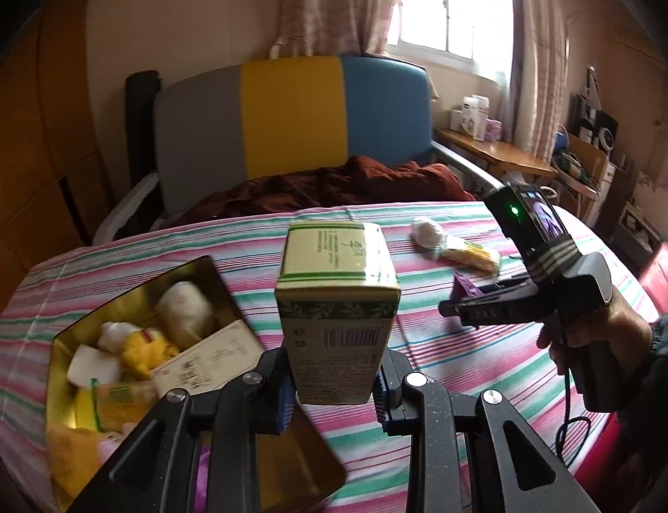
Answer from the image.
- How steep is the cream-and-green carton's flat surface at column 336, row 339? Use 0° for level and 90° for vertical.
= 86°.
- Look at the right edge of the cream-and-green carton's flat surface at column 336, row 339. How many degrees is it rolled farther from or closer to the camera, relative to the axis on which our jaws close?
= 1° closer.
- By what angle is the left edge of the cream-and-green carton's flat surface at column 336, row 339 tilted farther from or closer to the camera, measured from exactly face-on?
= 0°.
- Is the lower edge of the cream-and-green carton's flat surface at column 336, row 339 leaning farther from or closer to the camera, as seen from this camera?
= Farther.
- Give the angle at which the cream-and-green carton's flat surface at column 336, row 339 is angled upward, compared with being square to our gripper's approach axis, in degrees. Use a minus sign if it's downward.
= -21
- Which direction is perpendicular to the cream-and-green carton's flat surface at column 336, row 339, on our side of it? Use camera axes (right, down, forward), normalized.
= x=0.00, y=0.57, z=-0.82
